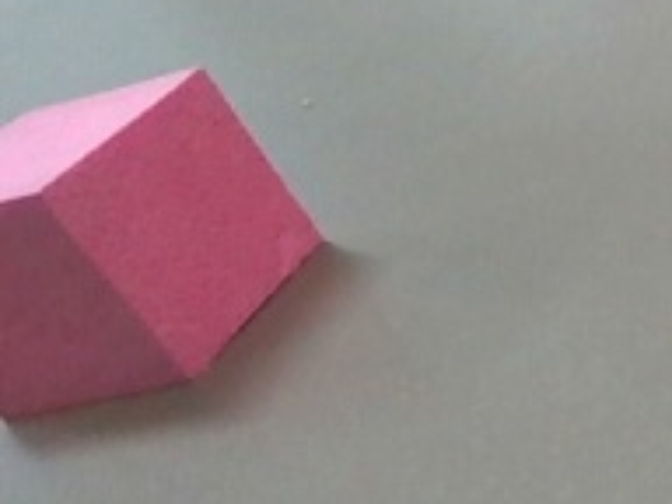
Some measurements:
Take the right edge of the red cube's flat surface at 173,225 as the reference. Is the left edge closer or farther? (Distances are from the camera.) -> closer
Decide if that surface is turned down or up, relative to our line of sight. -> up
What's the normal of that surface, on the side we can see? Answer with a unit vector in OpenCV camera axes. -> x=0.74, y=-0.17, z=-0.65
